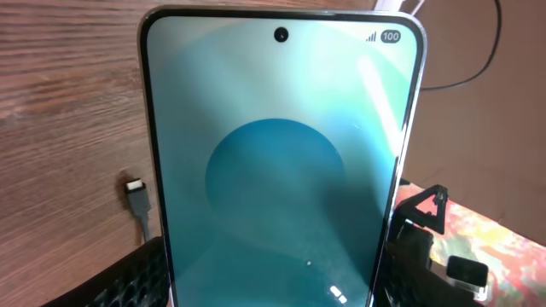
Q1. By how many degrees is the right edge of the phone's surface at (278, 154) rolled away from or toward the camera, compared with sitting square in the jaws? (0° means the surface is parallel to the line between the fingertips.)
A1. 0 degrees

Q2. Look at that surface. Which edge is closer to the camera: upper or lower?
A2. The upper edge

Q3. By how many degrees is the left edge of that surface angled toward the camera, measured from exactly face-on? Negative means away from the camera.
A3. 1

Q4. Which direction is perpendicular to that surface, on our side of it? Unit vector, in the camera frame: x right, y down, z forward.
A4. (0.00, 0.34, -0.94)

